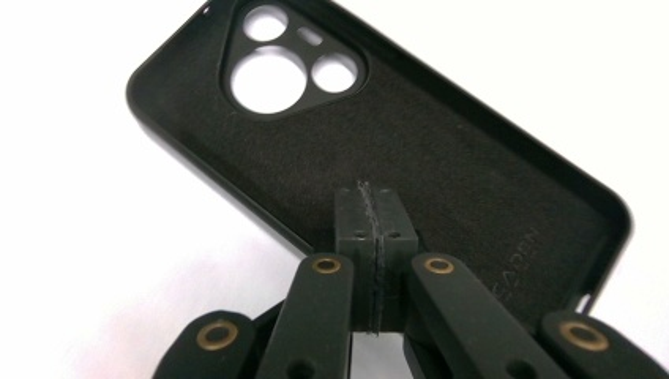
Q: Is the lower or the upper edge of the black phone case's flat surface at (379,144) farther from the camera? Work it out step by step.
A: Normal (right, down, forward): [0.05, -0.27, -0.96]
Result: upper
